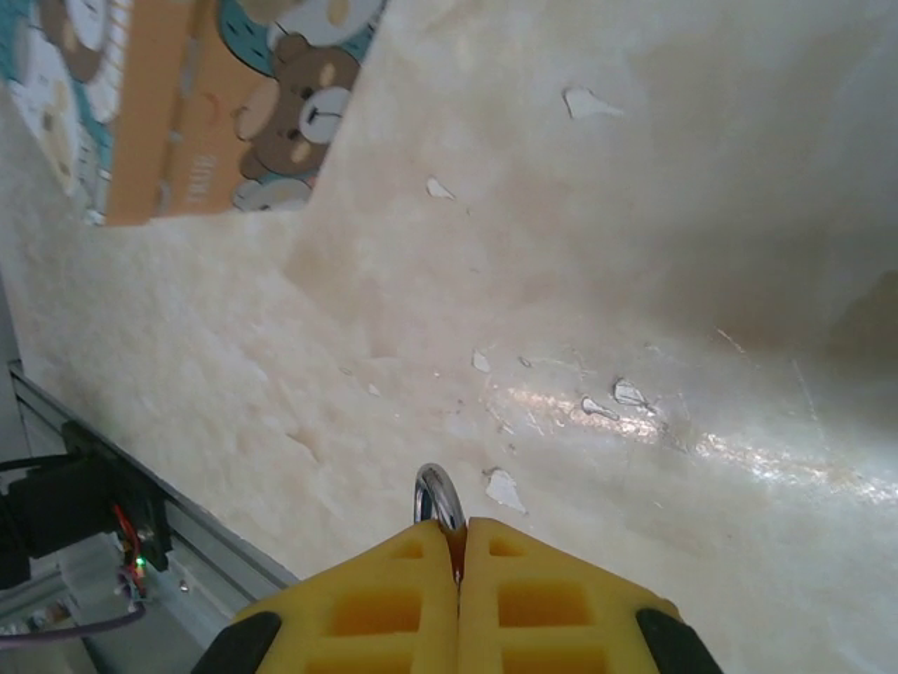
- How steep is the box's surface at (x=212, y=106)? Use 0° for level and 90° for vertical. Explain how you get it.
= Normal (right, down, forward): [0.62, 0.73, -0.29]
Up: [-0.65, 0.21, -0.73]
Result: 88°
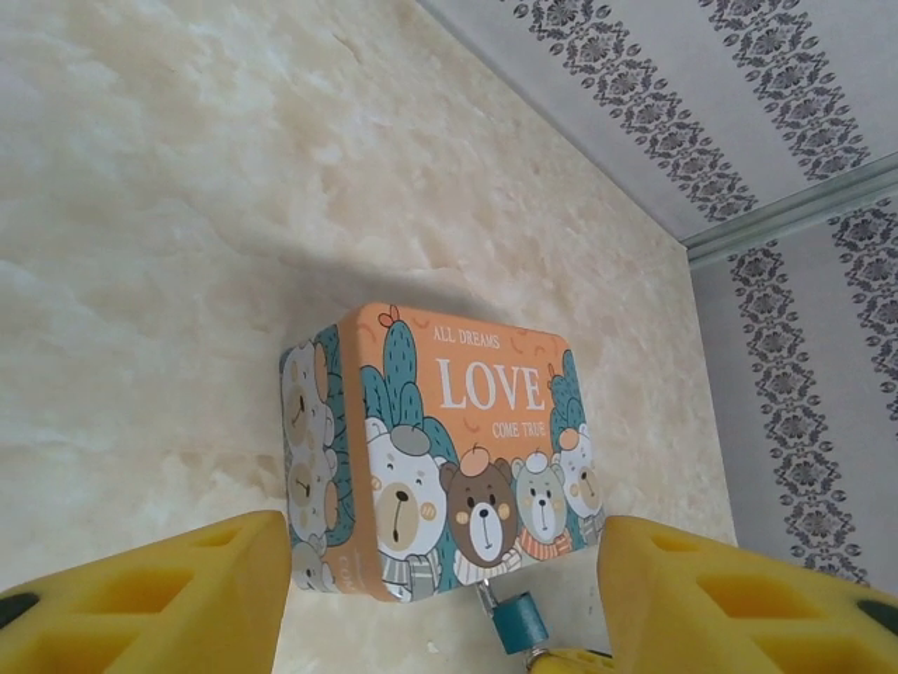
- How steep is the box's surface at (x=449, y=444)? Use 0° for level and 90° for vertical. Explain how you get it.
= Normal (right, down, forward): [0.70, -0.29, -0.65]
Up: [0.70, -0.29, -0.65]
Result: 0°
